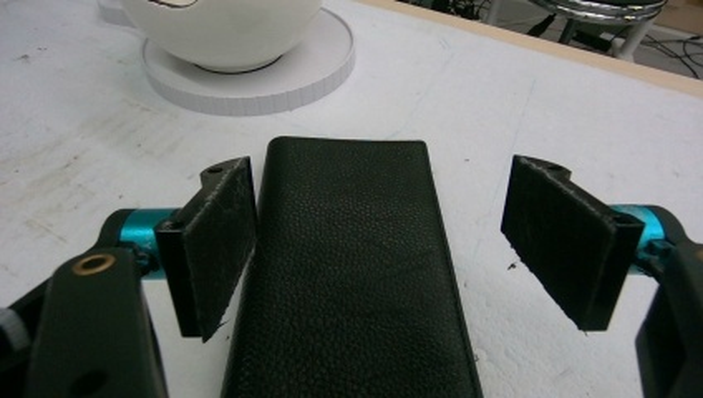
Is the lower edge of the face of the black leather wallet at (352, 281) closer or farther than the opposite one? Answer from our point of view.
closer
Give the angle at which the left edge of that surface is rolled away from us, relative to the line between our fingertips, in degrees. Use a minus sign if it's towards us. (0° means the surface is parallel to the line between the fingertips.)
-2
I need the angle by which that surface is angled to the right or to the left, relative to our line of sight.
right by 3 deg
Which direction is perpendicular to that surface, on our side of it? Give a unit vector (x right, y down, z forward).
[0.04, -0.64, -0.77]
